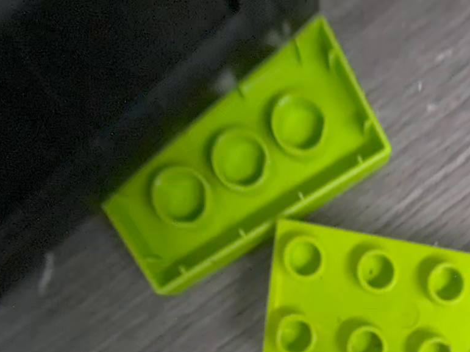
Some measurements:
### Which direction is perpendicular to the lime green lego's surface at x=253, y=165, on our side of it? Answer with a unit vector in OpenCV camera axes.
[-0.27, -0.18, -0.95]

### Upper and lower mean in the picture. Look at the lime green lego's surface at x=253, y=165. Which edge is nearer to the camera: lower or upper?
the lower edge

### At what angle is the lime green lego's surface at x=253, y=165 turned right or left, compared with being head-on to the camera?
left by 13°

